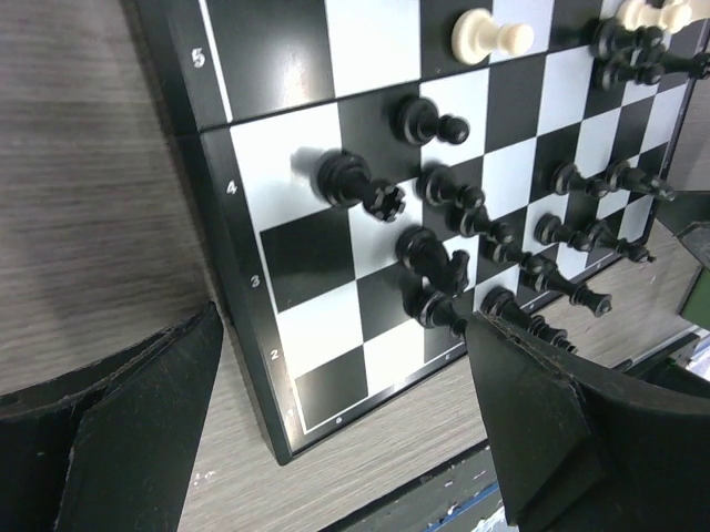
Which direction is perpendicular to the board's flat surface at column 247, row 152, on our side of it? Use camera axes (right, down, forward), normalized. x=0.54, y=0.41, z=-0.74
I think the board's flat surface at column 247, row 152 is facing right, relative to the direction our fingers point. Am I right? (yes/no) Yes
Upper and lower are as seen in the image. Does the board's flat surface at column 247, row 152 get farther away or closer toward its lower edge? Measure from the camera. Farther away
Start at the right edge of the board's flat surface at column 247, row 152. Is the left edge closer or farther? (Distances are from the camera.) Closer
